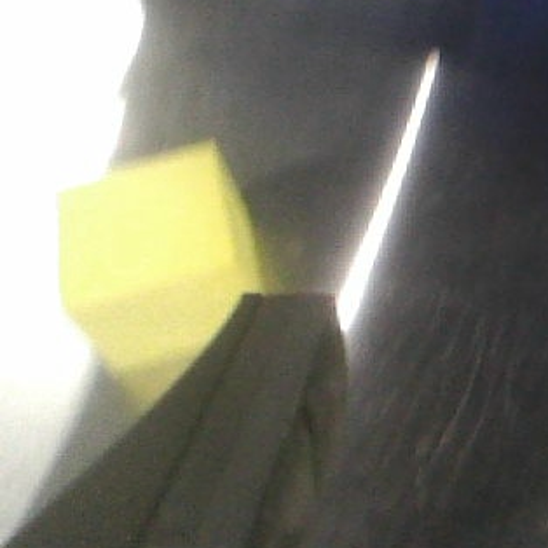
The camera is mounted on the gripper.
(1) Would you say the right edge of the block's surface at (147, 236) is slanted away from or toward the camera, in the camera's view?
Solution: Toward
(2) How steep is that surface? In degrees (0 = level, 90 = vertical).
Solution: 3°
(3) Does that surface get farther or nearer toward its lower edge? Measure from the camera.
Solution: Nearer
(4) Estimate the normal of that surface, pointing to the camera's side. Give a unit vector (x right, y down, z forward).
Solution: (-0.18, -0.46, -0.87)
